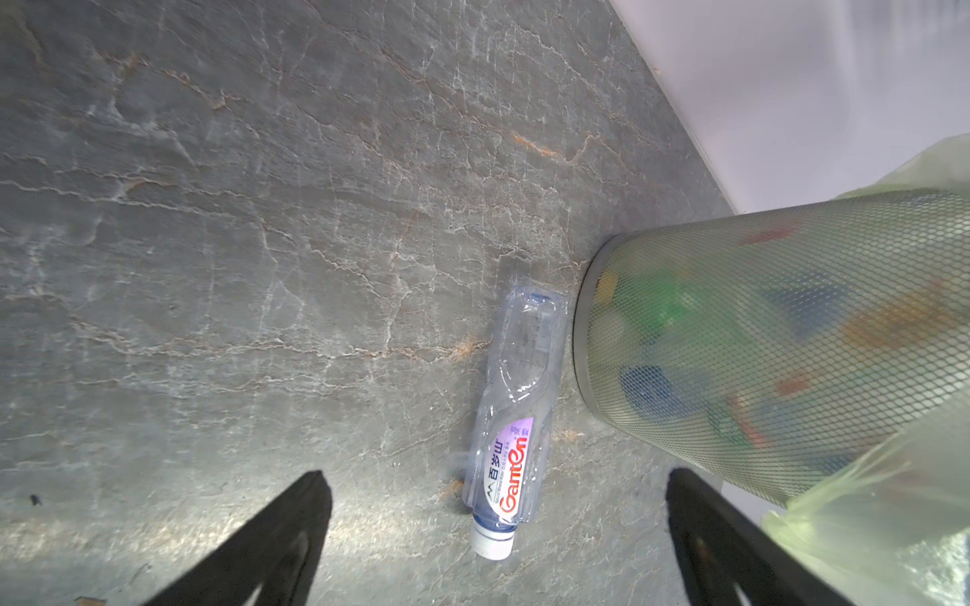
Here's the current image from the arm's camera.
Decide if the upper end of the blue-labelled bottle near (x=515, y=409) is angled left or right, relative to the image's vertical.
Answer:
Right
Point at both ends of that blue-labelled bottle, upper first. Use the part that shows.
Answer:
(x=537, y=286) and (x=488, y=558)
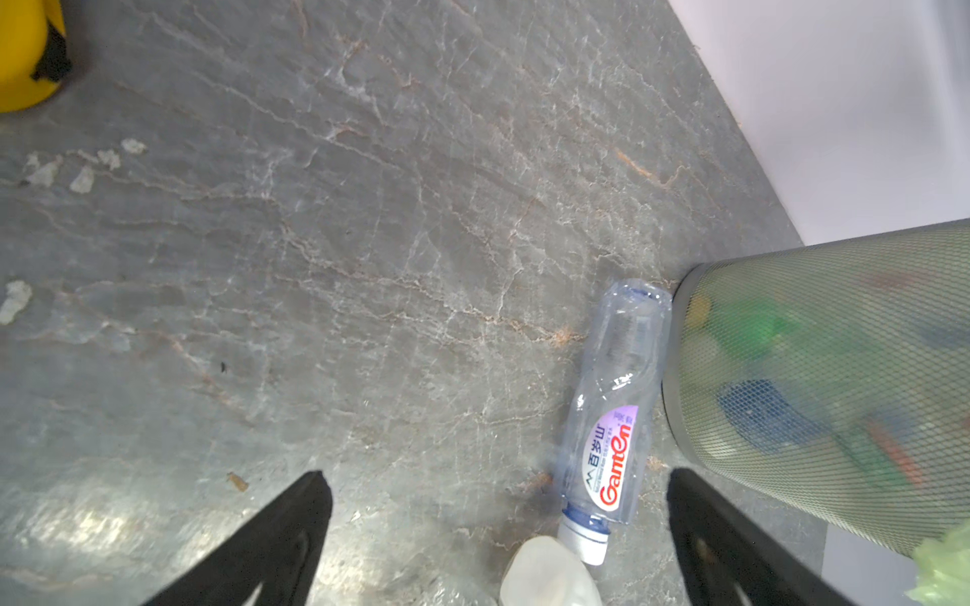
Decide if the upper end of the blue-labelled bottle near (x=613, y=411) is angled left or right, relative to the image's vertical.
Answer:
Right
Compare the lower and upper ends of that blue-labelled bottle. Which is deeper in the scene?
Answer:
Upper
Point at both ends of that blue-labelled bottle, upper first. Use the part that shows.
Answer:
(x=642, y=281) and (x=579, y=559)
